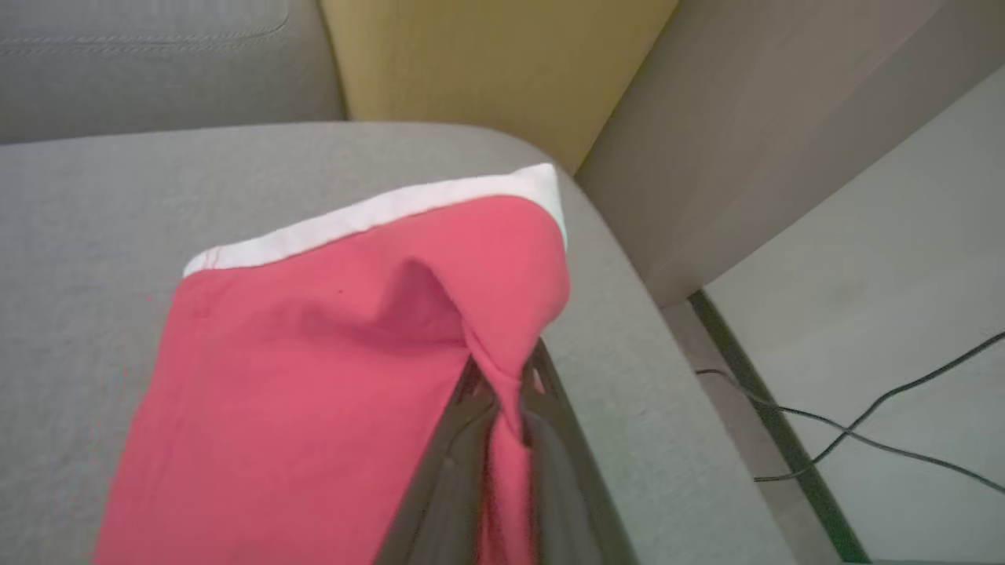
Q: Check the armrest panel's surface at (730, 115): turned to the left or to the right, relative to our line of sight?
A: left
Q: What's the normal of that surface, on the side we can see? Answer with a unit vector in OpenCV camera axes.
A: [-0.85, 0.23, -0.48]
